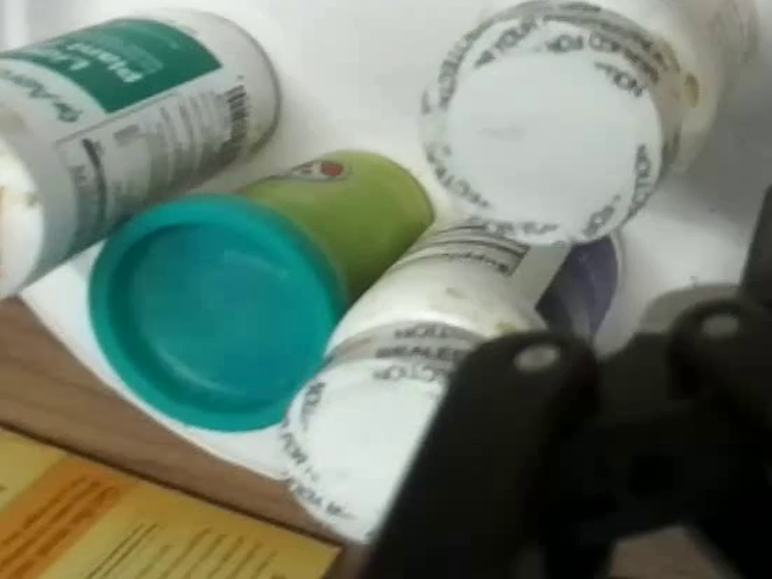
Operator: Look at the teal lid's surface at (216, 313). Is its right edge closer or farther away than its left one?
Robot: closer
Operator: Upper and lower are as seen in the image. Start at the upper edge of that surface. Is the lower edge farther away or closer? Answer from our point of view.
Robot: farther away
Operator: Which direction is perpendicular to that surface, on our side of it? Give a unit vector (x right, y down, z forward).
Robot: [-0.47, 0.46, -0.76]
